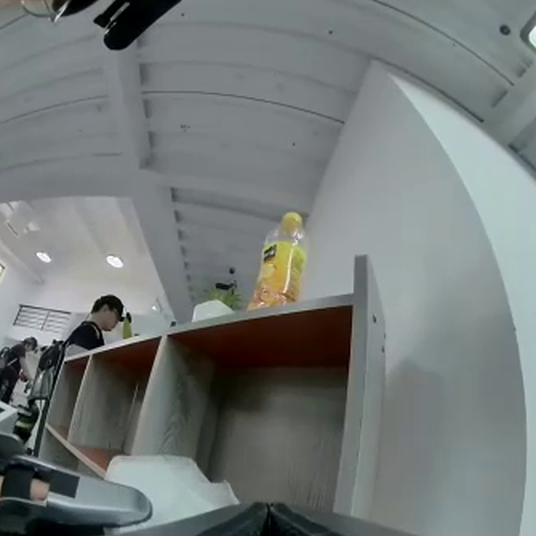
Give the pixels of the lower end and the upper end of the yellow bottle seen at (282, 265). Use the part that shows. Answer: (271, 314) and (294, 213)
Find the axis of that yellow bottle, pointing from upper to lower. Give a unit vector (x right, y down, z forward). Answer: x=-0.19, y=0.73, z=-0.65
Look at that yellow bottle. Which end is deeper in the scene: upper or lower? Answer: Upper
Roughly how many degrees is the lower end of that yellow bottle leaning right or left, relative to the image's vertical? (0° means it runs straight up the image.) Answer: 13 degrees left
